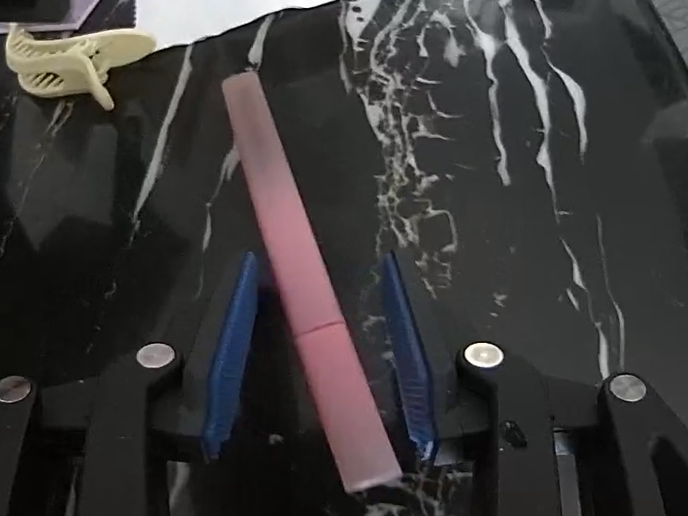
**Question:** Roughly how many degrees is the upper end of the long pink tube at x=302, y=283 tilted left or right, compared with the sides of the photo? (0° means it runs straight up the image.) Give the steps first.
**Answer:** Ends: upper x=236, y=74; lower x=376, y=487
Result: left by 19 degrees

